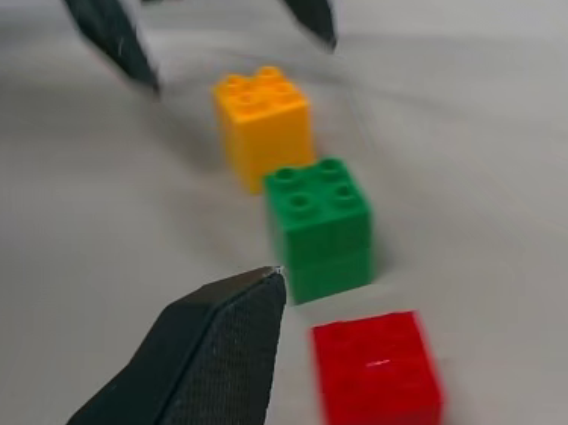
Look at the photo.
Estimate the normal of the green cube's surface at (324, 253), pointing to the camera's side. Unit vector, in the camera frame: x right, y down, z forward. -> (0.24, 0.59, -0.77)
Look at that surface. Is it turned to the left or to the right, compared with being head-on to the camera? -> Right
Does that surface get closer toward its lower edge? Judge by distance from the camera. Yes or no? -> No
